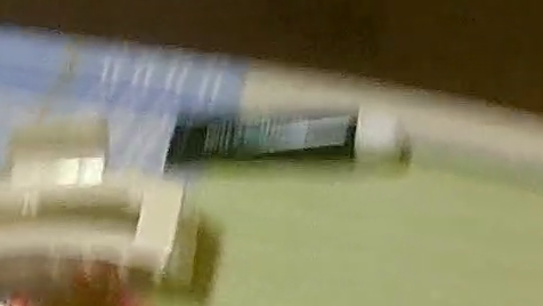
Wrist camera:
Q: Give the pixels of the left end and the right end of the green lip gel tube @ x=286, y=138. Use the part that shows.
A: x=165, y=139 and x=407, y=137
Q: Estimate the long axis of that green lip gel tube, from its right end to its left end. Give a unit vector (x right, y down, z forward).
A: (-0.96, 0.00, 0.27)
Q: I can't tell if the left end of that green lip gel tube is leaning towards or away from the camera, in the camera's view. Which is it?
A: Away from the camera
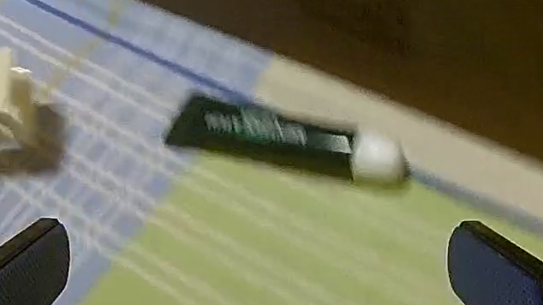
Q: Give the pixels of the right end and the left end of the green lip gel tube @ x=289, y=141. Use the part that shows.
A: x=408, y=167 and x=170, y=112
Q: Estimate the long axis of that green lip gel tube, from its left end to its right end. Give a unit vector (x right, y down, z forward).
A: (0.90, 0.22, -0.38)
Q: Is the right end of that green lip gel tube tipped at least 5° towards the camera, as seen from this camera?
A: Yes
